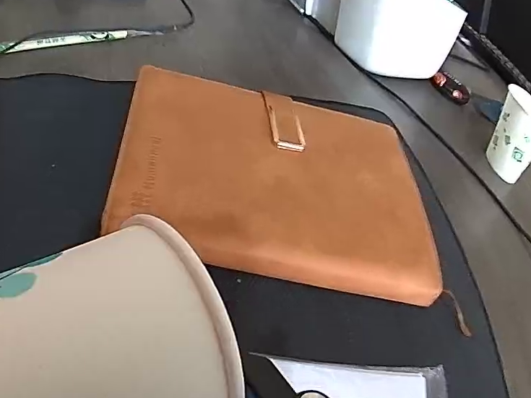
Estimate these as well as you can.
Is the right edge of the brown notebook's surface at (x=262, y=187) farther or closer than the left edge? Farther.
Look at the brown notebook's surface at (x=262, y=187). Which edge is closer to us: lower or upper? The lower edge.
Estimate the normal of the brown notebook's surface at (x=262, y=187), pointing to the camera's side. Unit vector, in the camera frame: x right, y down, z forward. x=0.33, y=-0.63, z=-0.70
